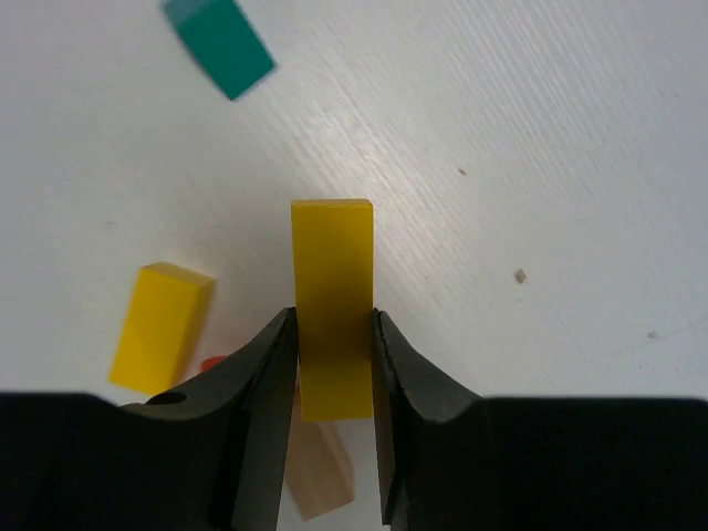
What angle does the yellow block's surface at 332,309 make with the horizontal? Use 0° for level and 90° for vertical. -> 11 degrees
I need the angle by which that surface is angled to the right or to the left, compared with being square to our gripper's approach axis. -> right by 6 degrees
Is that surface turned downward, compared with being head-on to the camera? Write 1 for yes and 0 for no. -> 1
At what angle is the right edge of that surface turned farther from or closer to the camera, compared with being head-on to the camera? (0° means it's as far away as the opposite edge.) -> farther by 3 degrees
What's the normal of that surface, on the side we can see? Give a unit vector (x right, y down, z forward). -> (0.09, 0.28, -0.96)
